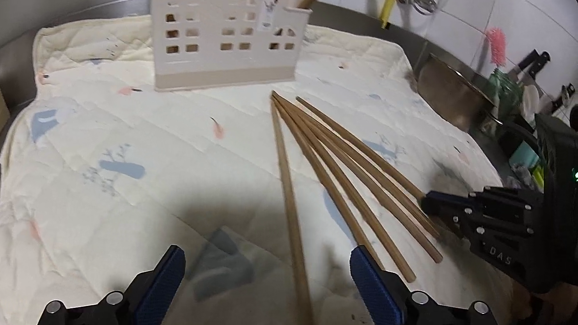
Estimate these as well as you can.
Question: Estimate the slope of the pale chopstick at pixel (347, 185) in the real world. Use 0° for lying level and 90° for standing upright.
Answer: 0°

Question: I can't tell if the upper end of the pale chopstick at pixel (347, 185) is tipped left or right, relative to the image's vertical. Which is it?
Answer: Left

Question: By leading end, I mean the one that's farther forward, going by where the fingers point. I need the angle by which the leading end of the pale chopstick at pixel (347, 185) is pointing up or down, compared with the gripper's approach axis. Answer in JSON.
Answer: {"direction": "up", "degrees": 37}

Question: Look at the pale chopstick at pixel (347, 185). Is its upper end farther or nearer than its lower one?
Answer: Farther

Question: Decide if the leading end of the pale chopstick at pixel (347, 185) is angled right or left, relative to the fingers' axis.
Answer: Left

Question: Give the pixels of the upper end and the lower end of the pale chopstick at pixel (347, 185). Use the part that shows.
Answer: (274, 92) and (411, 282)

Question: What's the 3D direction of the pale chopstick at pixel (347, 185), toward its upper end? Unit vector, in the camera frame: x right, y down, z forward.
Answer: x=-0.43, y=-0.68, z=0.59

